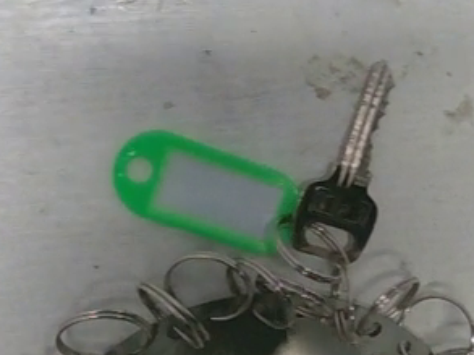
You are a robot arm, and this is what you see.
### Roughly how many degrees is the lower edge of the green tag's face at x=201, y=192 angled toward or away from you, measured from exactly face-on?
10° away.

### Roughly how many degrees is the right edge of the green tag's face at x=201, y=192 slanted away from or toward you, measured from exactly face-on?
7° away.

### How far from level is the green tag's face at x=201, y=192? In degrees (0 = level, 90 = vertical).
0°.

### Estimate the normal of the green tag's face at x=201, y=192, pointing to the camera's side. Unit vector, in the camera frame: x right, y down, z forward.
x=0.16, y=0.15, z=-0.98

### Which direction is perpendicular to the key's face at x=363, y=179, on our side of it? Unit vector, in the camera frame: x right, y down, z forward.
x=0.20, y=0.10, z=-0.98

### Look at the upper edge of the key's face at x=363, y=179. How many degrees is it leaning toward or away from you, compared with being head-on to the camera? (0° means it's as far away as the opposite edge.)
7° toward.

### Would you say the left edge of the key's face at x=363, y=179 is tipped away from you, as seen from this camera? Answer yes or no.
No.

